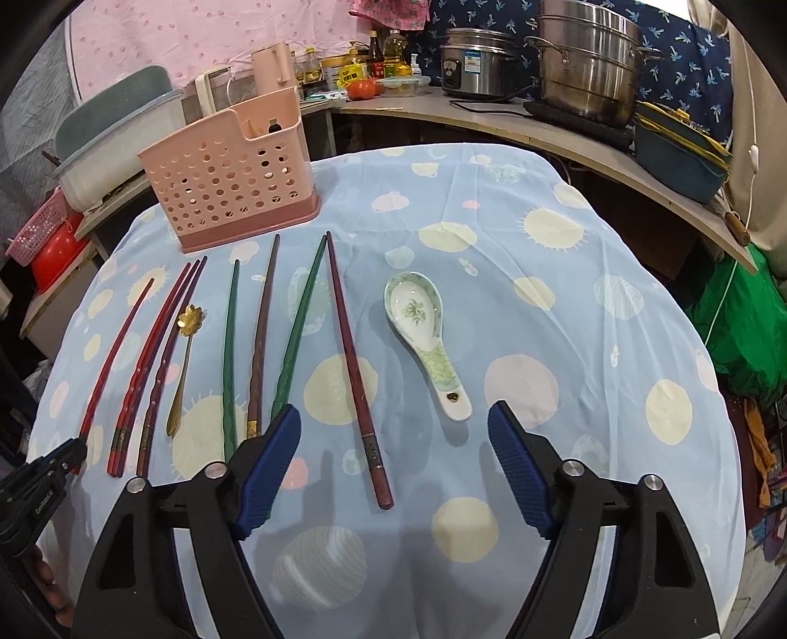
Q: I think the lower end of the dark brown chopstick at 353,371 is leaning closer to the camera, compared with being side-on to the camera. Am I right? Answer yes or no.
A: yes
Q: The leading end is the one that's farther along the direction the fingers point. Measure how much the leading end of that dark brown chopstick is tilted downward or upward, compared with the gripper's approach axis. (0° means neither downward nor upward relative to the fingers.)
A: upward by 36 degrees
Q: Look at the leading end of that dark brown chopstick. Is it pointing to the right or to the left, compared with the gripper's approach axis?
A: to the left
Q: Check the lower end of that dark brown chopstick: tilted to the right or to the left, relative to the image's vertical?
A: to the right
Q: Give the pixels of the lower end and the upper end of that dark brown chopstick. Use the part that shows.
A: 386,509 and 328,231
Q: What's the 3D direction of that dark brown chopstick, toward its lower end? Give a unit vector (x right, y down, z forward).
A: (0.25, 0.72, -0.65)
